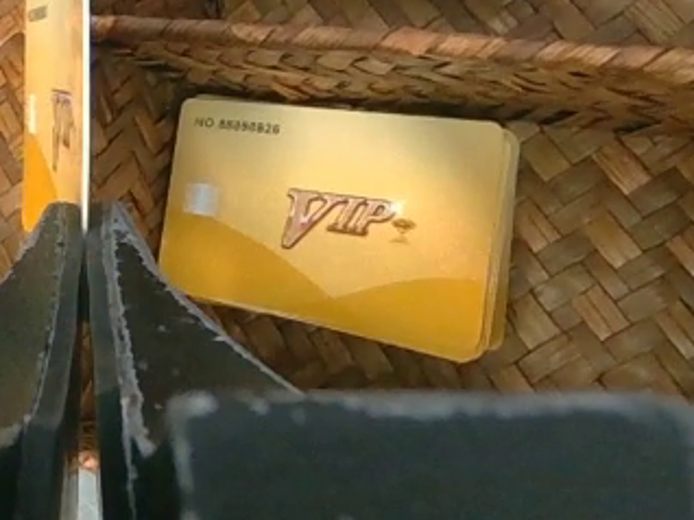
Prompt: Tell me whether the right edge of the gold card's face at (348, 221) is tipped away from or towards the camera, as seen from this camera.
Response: Towards.

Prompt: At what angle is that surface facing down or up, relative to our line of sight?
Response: Up by 5°.

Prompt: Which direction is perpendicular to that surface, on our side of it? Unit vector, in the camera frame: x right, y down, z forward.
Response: [-0.26, -0.05, -0.96]

